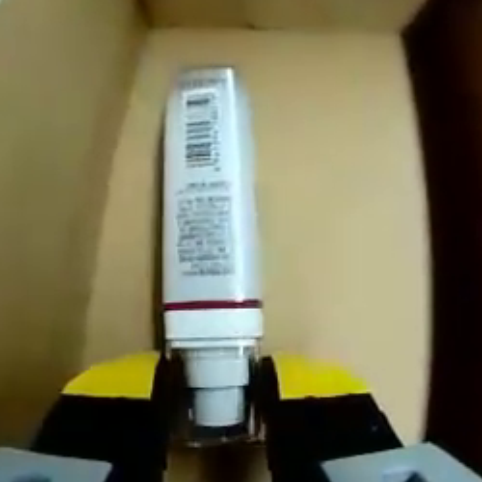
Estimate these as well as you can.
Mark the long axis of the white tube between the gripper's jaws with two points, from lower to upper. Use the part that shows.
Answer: (214, 446) and (205, 67)
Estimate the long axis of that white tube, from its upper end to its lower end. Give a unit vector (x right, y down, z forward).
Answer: (0.04, 0.98, -0.17)
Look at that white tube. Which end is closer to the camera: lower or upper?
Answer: the lower end
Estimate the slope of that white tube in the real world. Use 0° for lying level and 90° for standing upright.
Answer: 5 degrees
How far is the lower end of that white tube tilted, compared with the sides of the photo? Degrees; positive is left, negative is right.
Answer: -1
